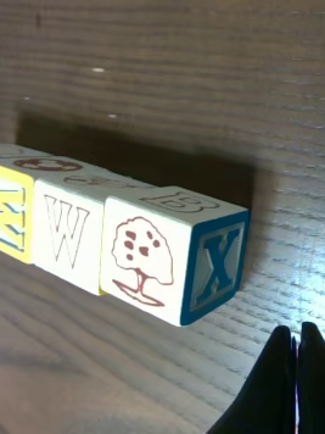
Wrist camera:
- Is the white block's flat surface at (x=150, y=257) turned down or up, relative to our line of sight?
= down
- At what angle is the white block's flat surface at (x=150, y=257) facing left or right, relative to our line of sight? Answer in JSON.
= {"direction": "left", "degrees": 44}
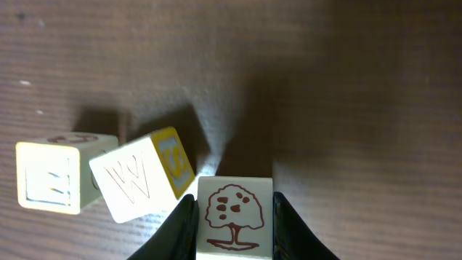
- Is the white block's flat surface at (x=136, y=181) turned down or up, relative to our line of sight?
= down
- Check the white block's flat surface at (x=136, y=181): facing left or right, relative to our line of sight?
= left
